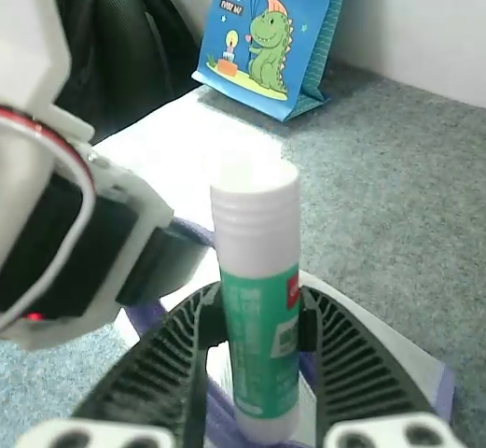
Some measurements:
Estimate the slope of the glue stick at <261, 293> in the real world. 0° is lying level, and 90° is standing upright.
68°
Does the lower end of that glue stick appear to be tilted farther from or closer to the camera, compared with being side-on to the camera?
farther
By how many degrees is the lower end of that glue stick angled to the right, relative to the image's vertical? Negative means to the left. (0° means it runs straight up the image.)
2
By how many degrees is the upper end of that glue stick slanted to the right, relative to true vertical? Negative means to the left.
17
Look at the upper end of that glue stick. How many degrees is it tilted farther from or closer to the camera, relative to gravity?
15° farther
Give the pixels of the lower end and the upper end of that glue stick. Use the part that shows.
<267, 443> and <256, 158>
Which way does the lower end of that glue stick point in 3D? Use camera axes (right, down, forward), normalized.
[0.05, 0.89, 0.46]
